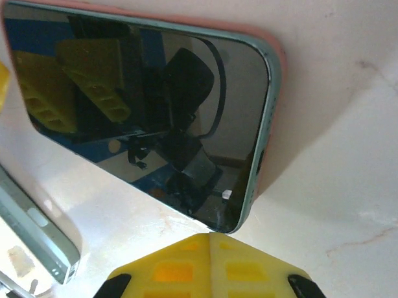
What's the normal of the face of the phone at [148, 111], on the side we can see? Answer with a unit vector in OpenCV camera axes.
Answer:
x=-0.52, y=0.34, z=-0.78
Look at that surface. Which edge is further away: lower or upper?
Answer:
lower
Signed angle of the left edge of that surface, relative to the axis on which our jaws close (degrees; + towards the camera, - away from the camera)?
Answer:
-29
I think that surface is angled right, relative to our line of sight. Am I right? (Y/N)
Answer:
N
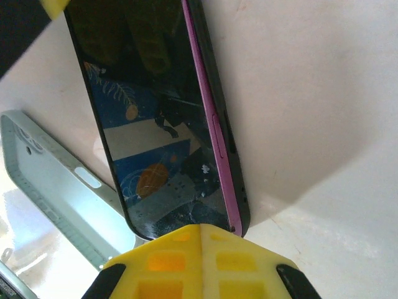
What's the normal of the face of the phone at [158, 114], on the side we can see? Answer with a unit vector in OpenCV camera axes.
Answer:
x=-0.45, y=0.28, z=-0.85
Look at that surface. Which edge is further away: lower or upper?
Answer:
lower
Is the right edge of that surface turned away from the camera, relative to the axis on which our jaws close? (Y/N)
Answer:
N
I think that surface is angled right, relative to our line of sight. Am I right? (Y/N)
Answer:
N
